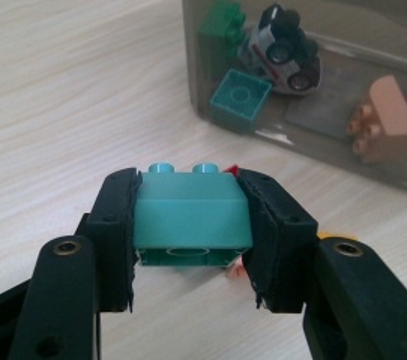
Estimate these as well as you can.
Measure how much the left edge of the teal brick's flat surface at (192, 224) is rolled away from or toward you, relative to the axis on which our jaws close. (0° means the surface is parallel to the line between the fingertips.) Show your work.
Normal (right, down, forward): x=0.15, y=-0.40, z=-0.90
Line between the fingertips: x=0.99, y=0.00, z=0.13
Result: 2 degrees toward
